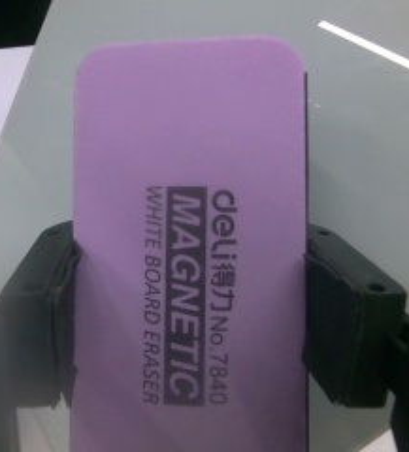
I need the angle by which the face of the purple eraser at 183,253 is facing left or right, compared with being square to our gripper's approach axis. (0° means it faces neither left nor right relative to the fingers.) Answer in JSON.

{"direction": "left", "degrees": 9}

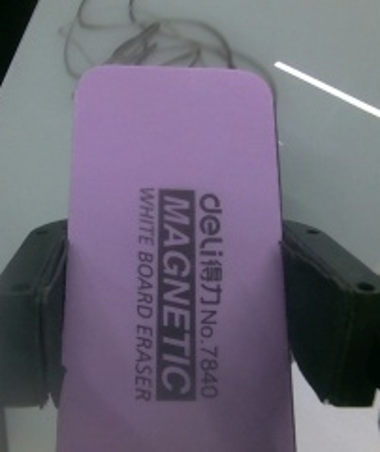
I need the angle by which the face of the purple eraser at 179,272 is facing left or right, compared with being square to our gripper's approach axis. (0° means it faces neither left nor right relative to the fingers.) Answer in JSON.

{"direction": "left", "degrees": 2}

